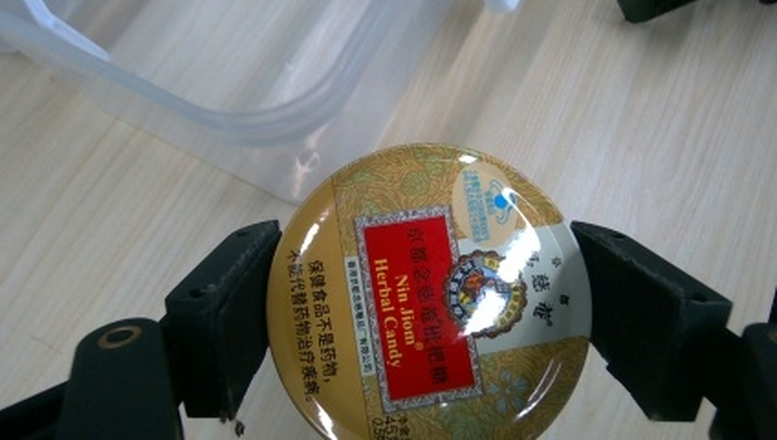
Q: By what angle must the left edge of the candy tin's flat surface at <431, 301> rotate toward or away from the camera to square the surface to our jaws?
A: turn it away from the camera by 1°
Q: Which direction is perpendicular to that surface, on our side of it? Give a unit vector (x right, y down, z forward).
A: (0.02, -0.13, -0.99)
